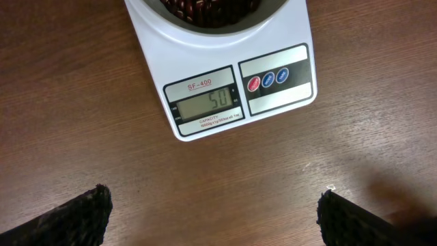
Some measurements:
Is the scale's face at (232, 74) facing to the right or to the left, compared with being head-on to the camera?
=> Right
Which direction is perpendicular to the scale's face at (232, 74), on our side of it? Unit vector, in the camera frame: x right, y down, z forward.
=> (0.11, 0.33, -0.94)
